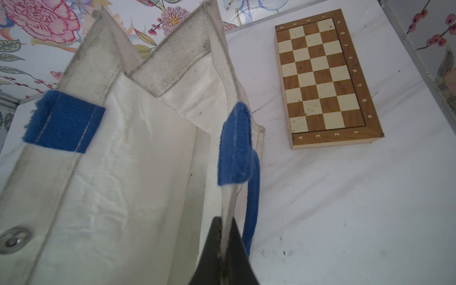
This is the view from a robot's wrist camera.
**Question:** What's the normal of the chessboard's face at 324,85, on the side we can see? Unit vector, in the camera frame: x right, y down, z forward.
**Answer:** (-0.25, -0.26, -0.93)

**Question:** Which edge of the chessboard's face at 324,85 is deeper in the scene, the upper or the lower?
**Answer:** Upper.

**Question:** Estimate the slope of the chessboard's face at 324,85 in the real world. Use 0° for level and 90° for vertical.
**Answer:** 1 degree.

